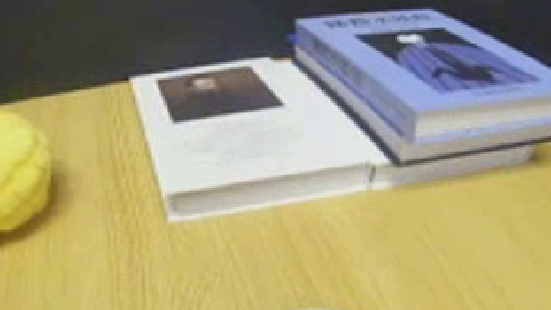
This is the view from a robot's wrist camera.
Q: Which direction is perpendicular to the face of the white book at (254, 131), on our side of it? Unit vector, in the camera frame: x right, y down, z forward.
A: [-0.02, -0.86, -0.51]
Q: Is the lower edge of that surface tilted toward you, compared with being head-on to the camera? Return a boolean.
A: true
